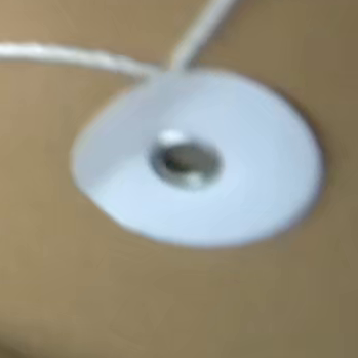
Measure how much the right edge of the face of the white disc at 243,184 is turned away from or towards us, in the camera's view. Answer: 5° towards us
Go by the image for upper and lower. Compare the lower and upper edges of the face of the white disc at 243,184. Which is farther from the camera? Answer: the lower edge
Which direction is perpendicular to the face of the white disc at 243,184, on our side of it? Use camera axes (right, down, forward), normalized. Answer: (-0.13, 0.63, -0.76)
